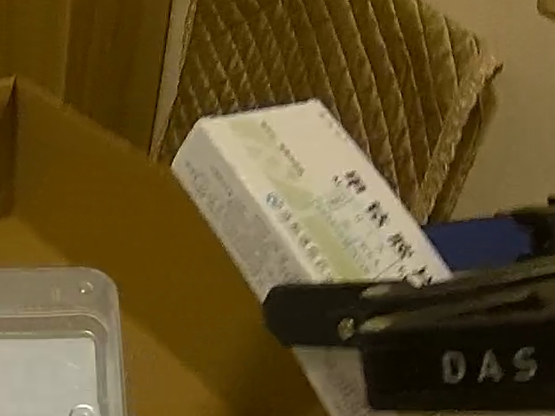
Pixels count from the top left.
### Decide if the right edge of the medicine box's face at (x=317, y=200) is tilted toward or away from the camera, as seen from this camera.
away

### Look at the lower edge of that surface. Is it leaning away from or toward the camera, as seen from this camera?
toward

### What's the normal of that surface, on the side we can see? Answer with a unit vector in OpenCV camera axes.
x=0.51, y=-0.59, z=-0.63

